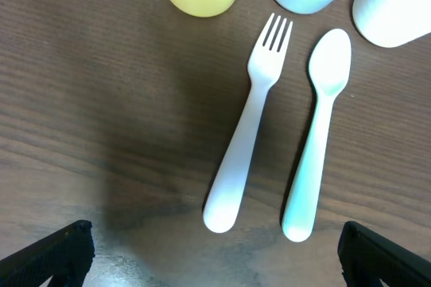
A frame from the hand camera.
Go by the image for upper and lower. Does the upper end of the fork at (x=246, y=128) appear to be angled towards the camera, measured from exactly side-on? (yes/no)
no
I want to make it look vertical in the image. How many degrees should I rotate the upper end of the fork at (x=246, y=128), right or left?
turn it left by 17°
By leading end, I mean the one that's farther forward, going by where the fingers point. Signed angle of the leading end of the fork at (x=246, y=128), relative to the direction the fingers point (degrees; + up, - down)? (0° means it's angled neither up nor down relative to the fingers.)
51
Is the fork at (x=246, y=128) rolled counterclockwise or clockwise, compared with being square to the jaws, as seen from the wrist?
clockwise
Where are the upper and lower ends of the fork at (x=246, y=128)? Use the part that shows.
(x=281, y=15) and (x=214, y=231)
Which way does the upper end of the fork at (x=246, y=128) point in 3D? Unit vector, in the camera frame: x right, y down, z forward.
(0.31, -0.92, 0.22)
